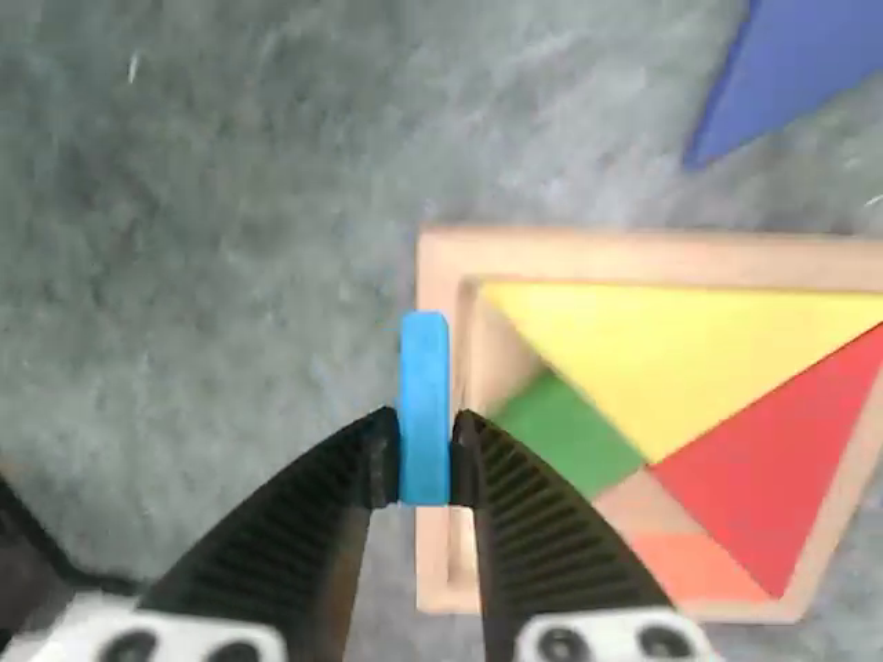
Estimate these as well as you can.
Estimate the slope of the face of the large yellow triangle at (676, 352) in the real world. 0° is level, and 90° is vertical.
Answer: 1°
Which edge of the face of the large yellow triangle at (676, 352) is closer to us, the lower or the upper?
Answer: the upper edge
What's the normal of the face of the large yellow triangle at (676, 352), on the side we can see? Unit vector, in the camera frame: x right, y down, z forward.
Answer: x=-0.03, y=0.49, z=-0.87
